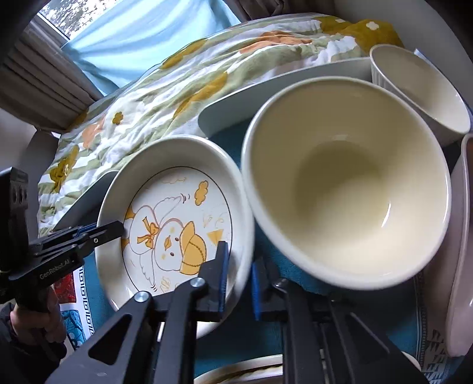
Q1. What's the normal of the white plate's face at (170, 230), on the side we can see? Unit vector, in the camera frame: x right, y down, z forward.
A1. (-0.33, -0.33, -0.88)

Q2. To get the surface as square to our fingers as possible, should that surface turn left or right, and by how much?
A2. Turn it right by 23°

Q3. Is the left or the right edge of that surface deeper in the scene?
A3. Left

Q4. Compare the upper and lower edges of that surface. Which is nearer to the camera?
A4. Lower

